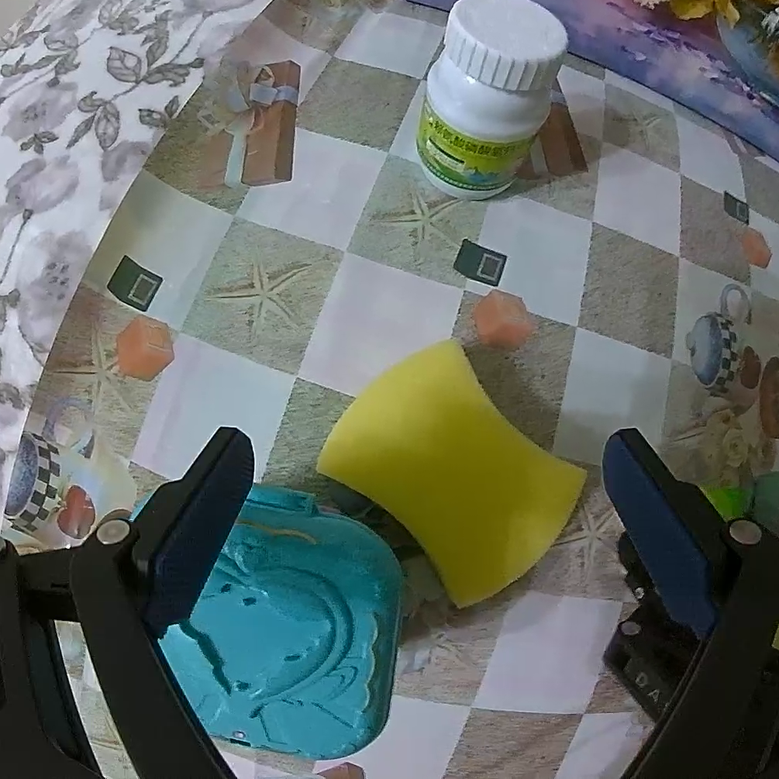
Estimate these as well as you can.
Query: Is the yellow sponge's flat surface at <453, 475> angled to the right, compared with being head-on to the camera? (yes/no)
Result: yes
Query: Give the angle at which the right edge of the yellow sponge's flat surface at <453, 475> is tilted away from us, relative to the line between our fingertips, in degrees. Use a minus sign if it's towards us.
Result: 8
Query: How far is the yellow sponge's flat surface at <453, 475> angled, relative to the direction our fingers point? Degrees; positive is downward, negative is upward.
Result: -35
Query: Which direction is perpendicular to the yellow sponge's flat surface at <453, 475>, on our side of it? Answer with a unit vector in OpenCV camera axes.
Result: (0.09, -0.16, -0.98)
